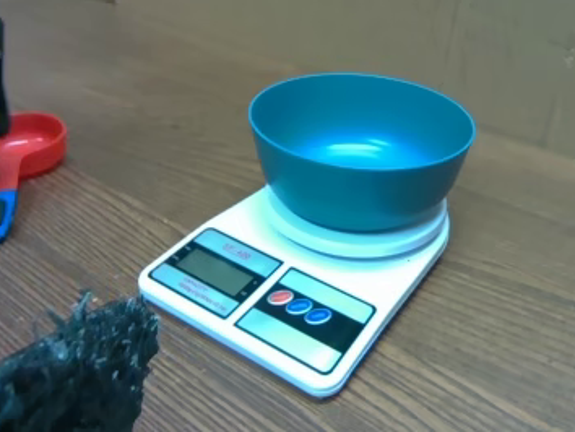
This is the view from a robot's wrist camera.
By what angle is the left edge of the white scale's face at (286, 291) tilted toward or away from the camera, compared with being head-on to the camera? 5 deg away from the camera.
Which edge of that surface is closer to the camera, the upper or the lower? The lower edge.
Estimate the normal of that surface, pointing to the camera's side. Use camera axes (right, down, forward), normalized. [-0.05, -0.77, -0.64]
